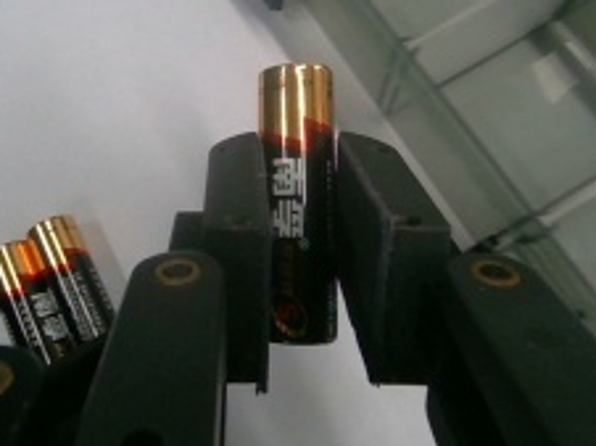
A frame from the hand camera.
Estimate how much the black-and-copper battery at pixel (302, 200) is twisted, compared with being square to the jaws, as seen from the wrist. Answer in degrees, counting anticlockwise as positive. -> 2
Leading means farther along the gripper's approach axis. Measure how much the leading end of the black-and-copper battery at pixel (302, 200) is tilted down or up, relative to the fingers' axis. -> up by 69°
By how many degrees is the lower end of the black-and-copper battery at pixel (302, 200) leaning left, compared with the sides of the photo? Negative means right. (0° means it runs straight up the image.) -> -2
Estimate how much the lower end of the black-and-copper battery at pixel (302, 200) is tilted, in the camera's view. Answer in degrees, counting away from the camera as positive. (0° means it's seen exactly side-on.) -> 1
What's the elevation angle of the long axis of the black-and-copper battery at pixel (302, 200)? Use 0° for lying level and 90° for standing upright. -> 15°
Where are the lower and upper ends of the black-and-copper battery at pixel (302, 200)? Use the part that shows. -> (306, 341) and (298, 64)
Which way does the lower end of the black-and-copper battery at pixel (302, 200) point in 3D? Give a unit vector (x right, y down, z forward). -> x=0.02, y=1.00, z=0.06
